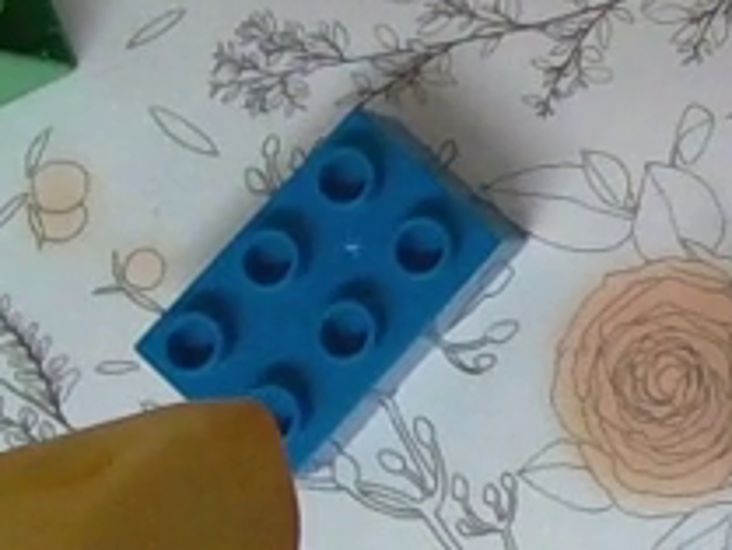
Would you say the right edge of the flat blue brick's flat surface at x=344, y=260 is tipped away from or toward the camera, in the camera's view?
Toward the camera
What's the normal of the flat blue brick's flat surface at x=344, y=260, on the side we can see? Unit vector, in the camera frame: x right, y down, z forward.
[-0.32, 0.03, -0.95]
